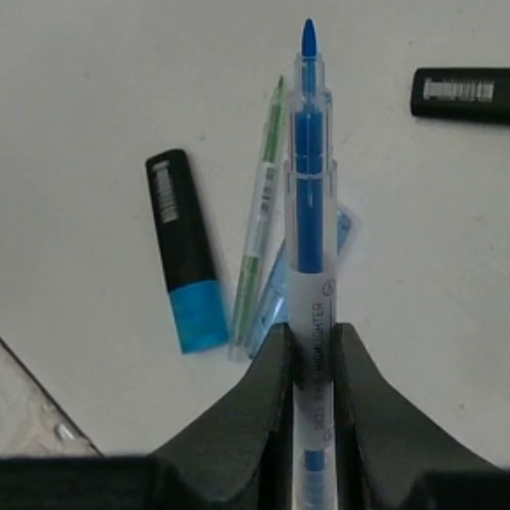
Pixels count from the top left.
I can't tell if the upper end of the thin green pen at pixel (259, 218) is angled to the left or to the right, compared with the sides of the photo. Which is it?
to the right

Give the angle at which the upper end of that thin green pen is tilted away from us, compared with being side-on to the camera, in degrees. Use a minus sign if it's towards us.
7

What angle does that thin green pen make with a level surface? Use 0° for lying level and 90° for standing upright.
2 degrees

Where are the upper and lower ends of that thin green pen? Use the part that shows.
(282, 78) and (235, 357)

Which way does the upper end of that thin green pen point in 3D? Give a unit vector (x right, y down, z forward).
[0.16, -0.98, 0.07]

